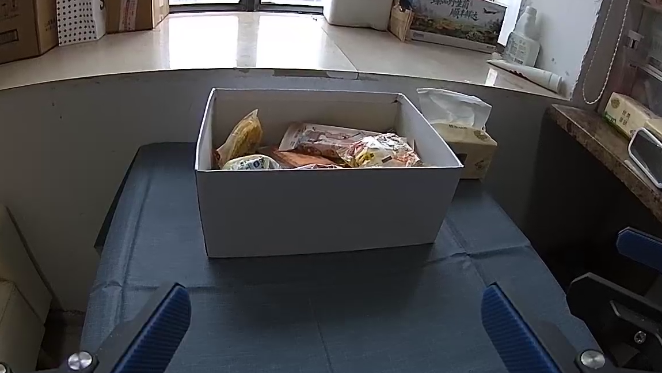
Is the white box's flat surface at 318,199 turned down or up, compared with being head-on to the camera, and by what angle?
40 deg down
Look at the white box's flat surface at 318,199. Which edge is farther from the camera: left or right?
right
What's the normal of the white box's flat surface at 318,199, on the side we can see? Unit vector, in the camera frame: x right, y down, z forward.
(0.20, 0.61, -0.77)
